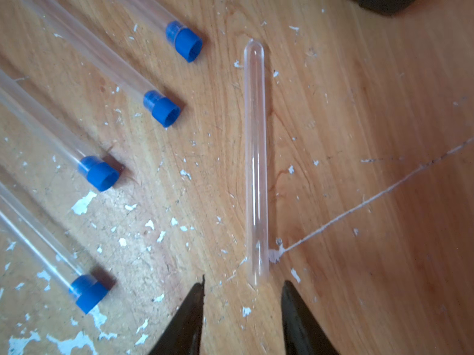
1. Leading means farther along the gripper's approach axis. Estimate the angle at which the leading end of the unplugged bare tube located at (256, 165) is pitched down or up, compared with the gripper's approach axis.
Up by 65°.
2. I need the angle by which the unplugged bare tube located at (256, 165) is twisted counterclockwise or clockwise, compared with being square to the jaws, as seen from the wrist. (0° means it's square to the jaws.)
Counterclockwise by 1°.
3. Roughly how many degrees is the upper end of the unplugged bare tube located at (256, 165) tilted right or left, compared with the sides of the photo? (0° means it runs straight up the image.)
Left by 1°.
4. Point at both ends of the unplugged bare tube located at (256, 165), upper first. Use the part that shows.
(255, 39) and (257, 285)
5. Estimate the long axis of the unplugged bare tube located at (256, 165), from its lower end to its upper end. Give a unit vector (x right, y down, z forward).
(-0.01, -1.00, -0.03)
